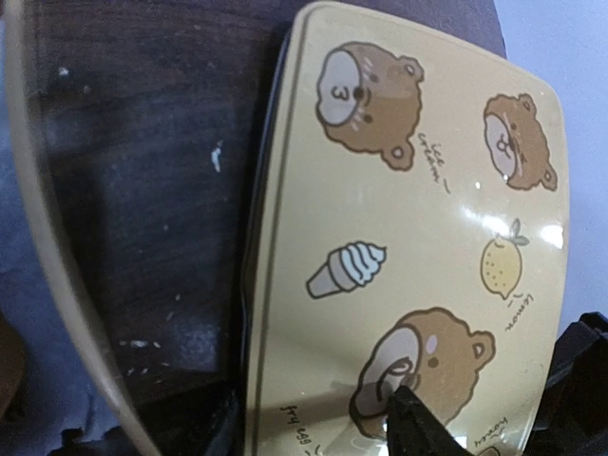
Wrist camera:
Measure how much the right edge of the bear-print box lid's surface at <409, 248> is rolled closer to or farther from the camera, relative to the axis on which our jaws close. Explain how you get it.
Normal (right, down, forward): [0.15, -0.02, -0.99]
Line between the fingertips: [1.00, 0.00, -0.03]
Result: farther by 11°
